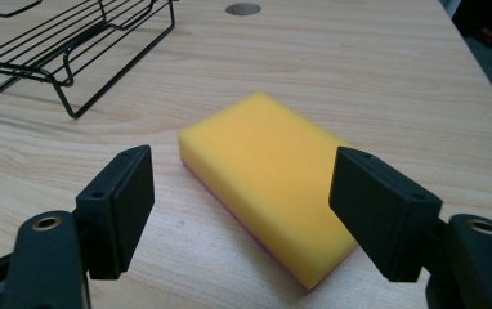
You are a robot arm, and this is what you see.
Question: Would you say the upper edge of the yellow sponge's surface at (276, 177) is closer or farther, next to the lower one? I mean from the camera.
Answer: Farther

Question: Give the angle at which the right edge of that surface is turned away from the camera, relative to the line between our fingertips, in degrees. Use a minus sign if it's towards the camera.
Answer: -3

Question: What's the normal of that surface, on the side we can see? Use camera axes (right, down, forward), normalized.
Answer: x=0.03, y=-0.68, z=-0.73

